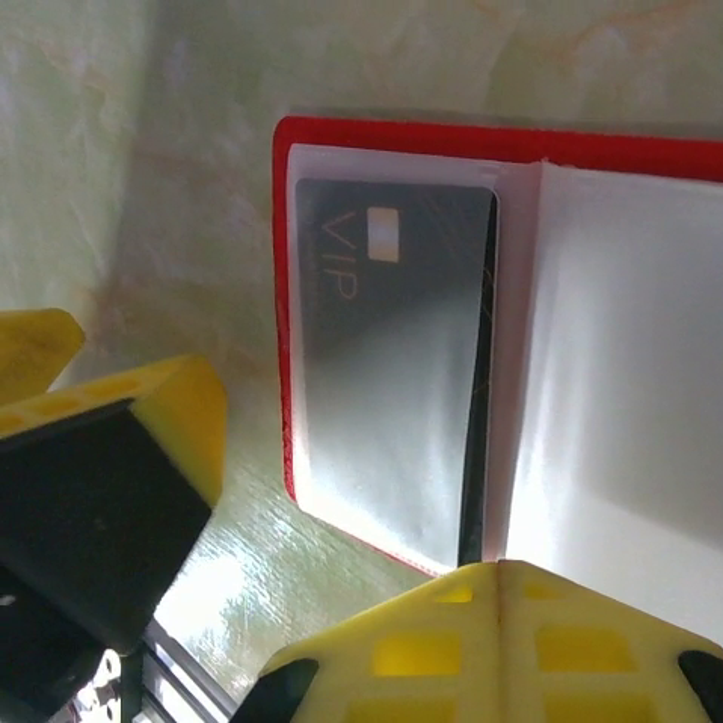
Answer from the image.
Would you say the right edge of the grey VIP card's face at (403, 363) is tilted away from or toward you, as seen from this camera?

Toward

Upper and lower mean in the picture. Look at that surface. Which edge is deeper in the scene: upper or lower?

The lower edge

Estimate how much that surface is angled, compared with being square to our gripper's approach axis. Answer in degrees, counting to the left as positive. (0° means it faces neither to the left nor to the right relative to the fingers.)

32

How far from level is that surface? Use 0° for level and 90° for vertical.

1°

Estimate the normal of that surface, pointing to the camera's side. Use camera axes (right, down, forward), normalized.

x=-0.69, y=0.22, z=-0.69

